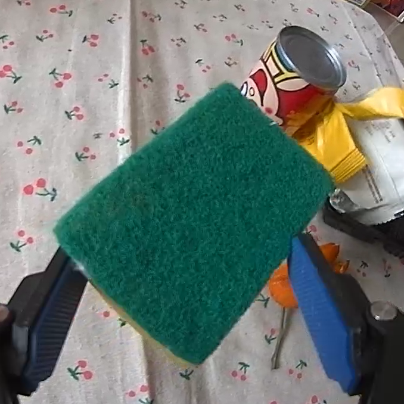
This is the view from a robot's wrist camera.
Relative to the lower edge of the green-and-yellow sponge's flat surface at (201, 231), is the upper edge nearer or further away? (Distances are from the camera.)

Further away

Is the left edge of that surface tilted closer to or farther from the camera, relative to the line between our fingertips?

Closer to the camera

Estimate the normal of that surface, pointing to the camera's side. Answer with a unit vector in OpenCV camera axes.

(0.31, -0.33, -0.89)

